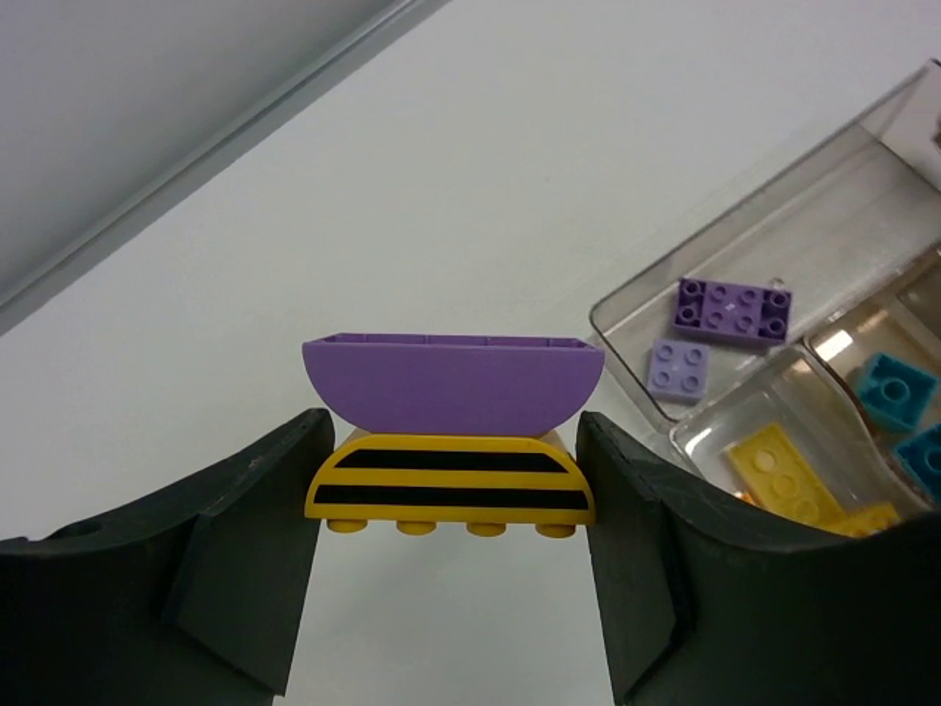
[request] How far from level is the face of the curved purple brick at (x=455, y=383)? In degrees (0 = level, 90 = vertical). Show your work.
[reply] Normal (right, down, forward): (-0.02, 0.20, -0.98)
Up: (-0.23, -0.25, -0.94)
Result: 29 degrees
